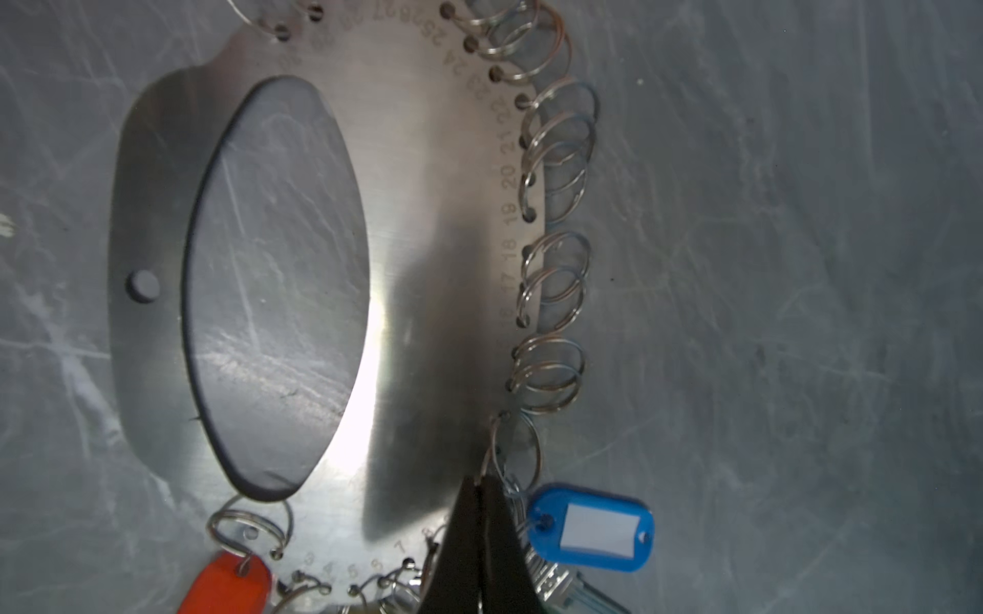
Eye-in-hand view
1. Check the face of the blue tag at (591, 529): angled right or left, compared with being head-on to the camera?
right
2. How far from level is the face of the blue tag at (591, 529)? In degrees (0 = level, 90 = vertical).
3 degrees
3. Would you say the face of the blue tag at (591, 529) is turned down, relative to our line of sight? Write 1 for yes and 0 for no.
1
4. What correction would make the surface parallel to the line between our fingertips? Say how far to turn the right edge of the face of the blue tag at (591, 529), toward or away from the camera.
turn it 7 degrees toward the camera
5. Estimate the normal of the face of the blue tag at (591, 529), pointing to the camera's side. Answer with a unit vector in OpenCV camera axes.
x=0.17, y=0.11, z=-0.98
